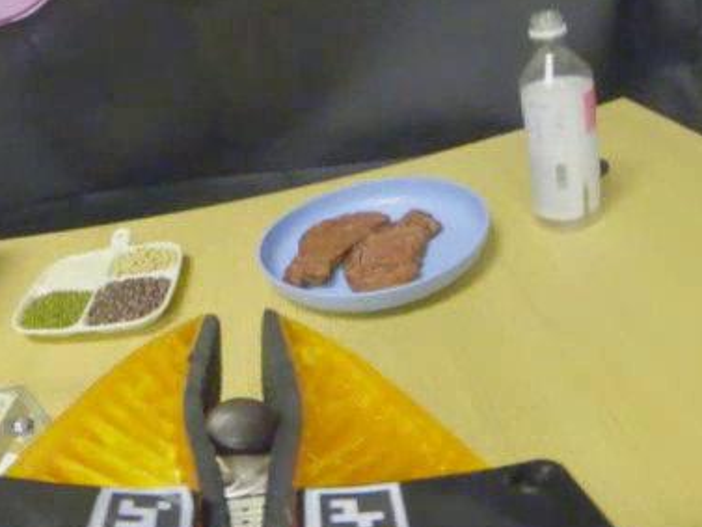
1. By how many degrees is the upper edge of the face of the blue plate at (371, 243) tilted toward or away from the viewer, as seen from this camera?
56° away
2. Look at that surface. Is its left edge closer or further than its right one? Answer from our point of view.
further
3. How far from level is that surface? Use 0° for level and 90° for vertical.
3°
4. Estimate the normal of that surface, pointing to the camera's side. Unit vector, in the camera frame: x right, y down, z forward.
(-0.21, -0.80, -0.56)
